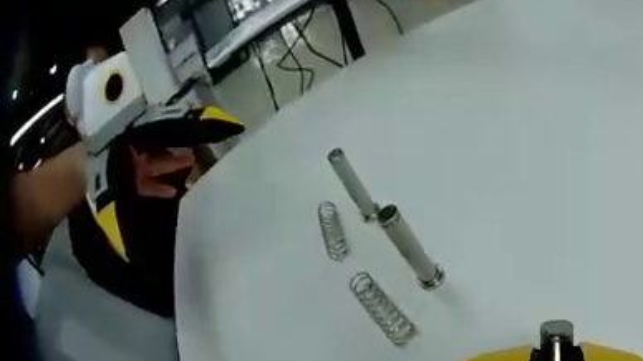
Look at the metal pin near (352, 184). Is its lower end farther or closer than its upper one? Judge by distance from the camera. Farther.
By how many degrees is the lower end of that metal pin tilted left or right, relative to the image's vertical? Right by 33°.
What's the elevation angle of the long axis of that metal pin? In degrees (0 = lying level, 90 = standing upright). 88°.
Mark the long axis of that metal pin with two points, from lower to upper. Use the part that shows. (375, 217) and (331, 150)
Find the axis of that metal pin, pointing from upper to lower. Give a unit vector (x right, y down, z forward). x=0.53, y=0.69, z=0.49
